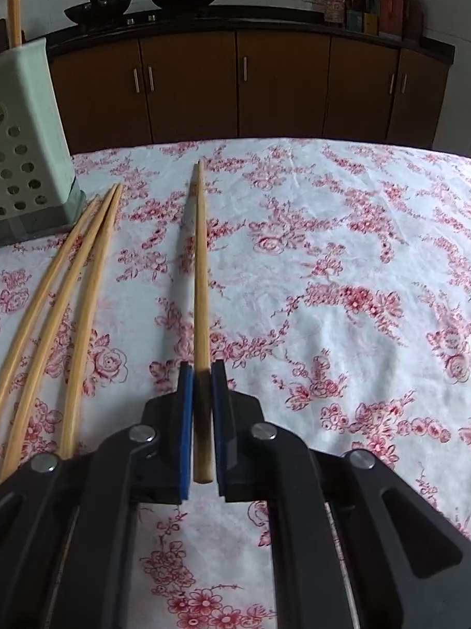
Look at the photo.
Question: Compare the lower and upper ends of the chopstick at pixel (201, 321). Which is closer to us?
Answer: lower

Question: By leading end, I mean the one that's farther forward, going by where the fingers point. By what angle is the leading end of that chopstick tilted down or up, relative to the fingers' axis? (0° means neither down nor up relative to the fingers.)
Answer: up by 30 deg

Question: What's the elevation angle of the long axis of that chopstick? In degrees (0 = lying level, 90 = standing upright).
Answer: 4 deg

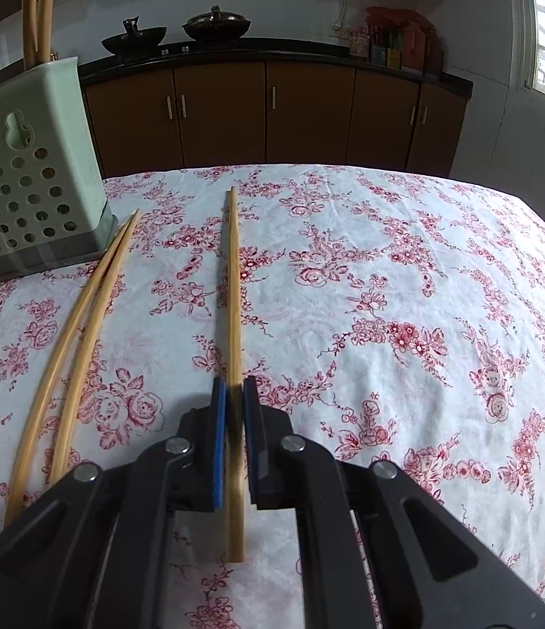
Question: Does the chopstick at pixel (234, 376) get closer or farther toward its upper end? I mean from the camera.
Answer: farther

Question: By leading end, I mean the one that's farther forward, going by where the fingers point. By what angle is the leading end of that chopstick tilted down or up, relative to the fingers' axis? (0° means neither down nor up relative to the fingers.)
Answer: up by 36 deg

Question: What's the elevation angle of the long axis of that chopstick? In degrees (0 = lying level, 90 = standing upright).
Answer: 1 deg

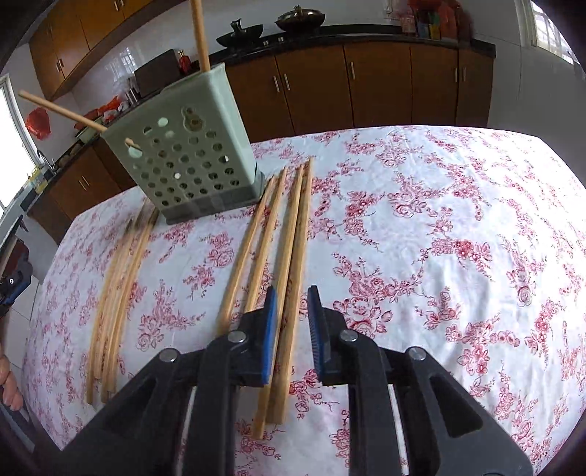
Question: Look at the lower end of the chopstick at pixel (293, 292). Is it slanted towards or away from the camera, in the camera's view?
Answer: towards

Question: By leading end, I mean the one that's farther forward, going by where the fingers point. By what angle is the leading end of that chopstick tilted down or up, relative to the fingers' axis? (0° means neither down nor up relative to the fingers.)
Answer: up by 38 deg

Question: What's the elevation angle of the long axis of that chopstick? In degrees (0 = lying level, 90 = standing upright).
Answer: 0 deg

